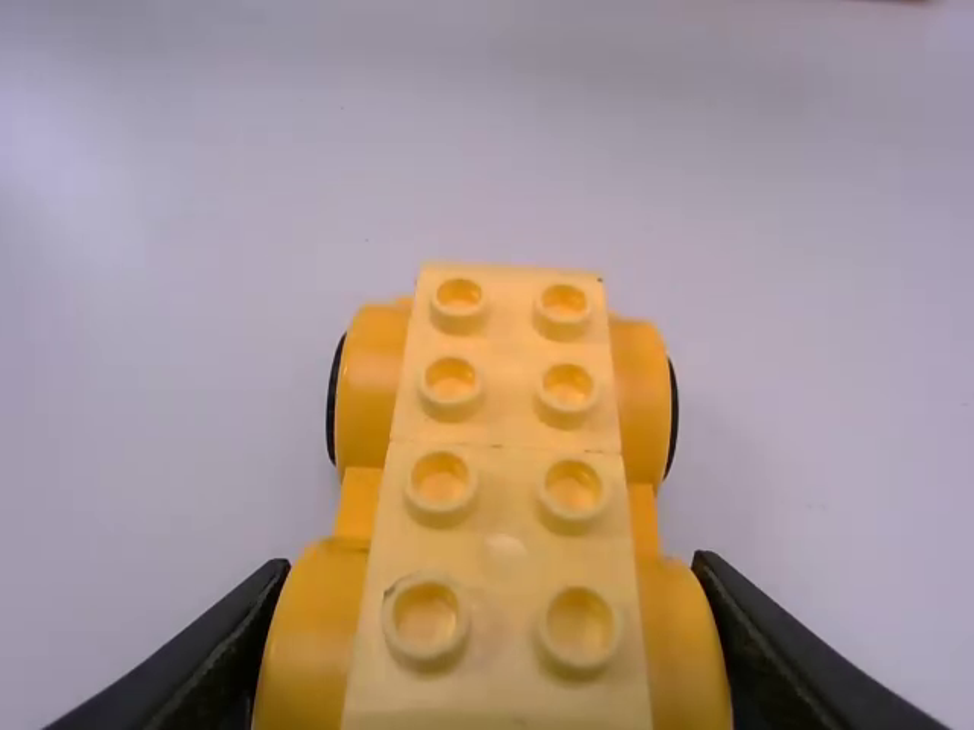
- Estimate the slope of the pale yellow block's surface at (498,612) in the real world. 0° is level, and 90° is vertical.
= 2°
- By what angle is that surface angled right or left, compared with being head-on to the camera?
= 4° right
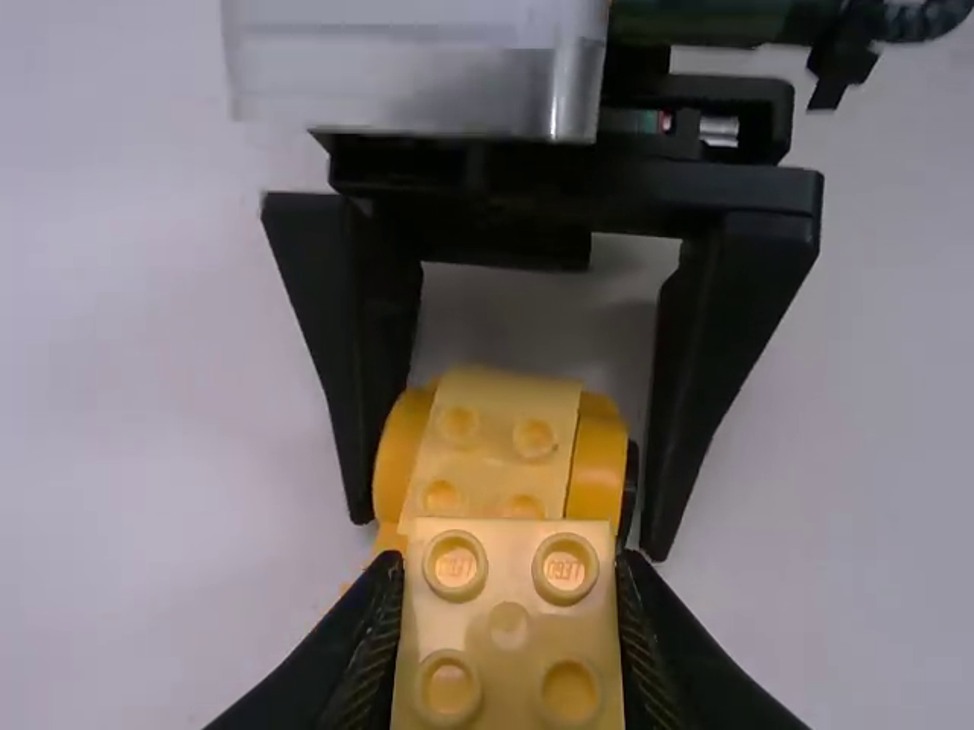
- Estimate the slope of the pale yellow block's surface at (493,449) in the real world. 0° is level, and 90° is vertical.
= 3°
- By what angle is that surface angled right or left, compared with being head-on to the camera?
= 1° left
